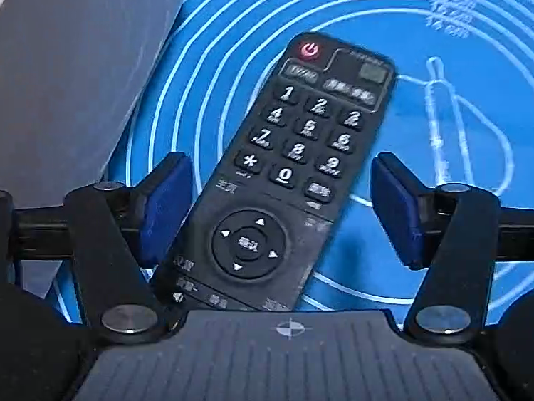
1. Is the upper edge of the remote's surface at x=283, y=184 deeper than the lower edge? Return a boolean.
True
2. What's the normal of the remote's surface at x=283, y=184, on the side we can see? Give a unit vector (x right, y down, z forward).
[-0.02, -0.35, -0.94]
